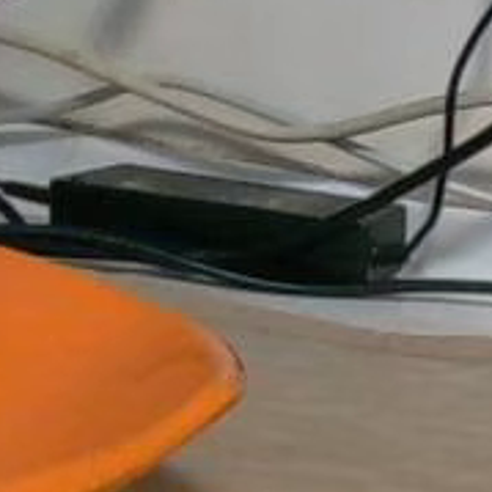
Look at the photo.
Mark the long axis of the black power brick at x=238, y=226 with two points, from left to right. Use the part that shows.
x=51, y=182 and x=401, y=265

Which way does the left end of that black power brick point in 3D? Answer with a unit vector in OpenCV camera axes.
[-0.88, -0.23, 0.42]

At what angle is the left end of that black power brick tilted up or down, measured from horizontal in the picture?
up by 13 degrees

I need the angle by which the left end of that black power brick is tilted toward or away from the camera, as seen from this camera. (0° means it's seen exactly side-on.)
away by 26 degrees

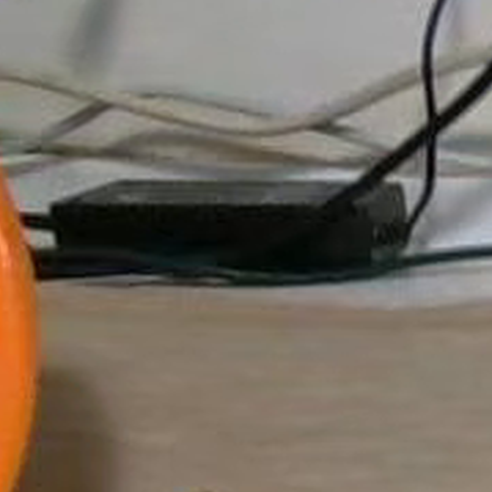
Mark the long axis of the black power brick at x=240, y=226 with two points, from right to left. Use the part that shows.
x=405, y=242 and x=50, y=209

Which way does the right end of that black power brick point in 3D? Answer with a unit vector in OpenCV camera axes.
[0.88, 0.08, -0.47]

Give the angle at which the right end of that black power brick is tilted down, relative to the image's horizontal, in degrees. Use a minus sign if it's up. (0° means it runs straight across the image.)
5

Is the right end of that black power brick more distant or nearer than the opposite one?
nearer

